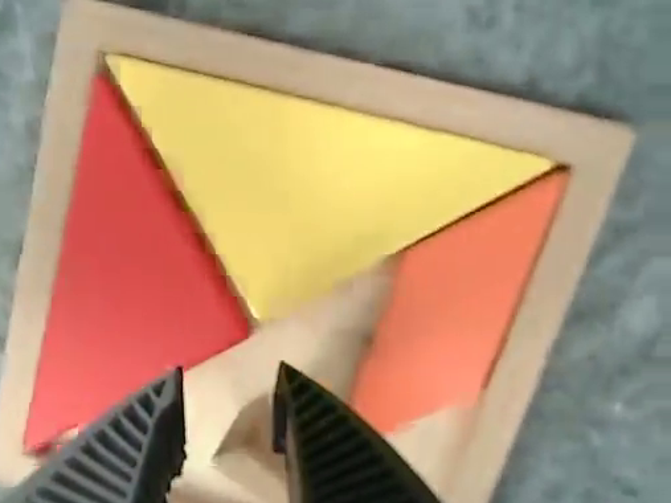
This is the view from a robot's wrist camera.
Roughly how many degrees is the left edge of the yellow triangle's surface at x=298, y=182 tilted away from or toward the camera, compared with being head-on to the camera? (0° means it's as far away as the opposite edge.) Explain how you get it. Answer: Normal (right, down, forward): (0.01, 0.12, -0.99)
Result: Away by 3 degrees.
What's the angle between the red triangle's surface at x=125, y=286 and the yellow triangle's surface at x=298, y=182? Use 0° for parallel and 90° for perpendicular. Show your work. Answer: Normal (right, down, forward): (0.01, 0.12, -0.99)
Other normal: (0.01, 0.12, -0.99)
Result: 0 degrees.
